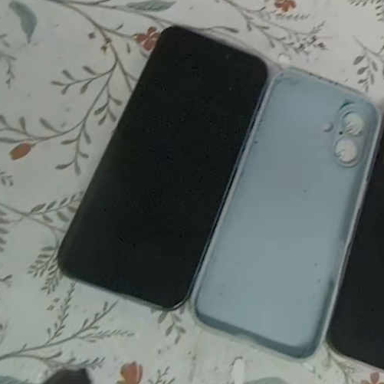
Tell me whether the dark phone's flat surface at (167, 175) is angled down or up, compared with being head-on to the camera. up
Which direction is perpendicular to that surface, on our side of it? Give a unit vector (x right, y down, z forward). x=-0.05, y=-0.20, z=-0.98
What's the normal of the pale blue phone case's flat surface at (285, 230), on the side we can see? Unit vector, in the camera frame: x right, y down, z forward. x=-0.02, y=-0.19, z=-0.98
